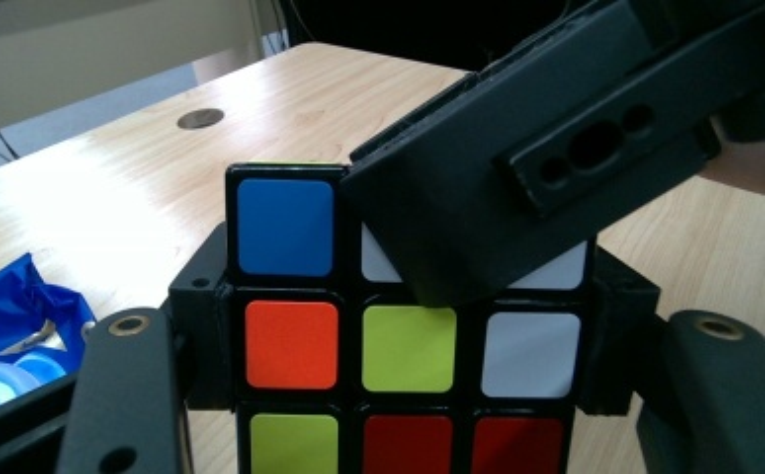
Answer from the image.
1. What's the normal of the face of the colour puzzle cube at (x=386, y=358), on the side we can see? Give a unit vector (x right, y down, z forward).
(0.05, 0.14, -0.99)
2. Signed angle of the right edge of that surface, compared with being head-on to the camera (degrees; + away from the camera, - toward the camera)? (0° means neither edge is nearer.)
3
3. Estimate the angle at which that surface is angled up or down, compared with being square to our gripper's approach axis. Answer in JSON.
{"direction": "up", "degrees": 9}
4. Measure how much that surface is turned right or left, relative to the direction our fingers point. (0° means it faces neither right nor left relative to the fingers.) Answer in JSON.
{"direction": "left", "degrees": 2}
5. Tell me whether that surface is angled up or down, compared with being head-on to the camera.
down
